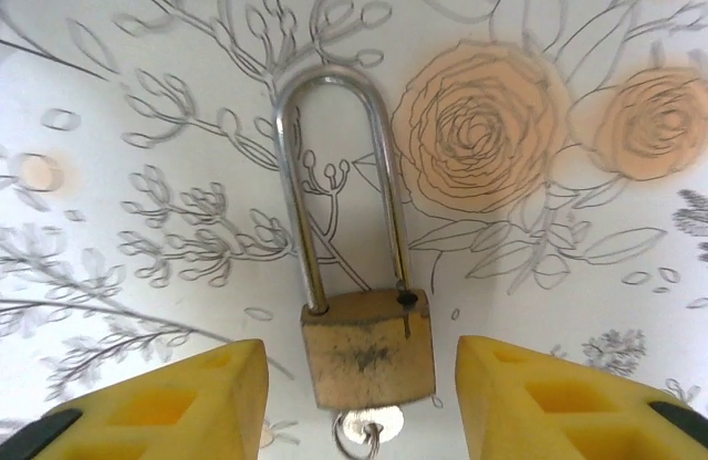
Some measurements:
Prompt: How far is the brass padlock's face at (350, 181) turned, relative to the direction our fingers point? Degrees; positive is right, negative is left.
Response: 3

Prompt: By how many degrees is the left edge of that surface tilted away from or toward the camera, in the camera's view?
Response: 2° toward the camera.

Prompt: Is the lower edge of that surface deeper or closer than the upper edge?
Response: Deeper.

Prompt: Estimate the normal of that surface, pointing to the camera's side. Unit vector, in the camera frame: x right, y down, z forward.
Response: x=0.04, y=0.42, z=-0.91

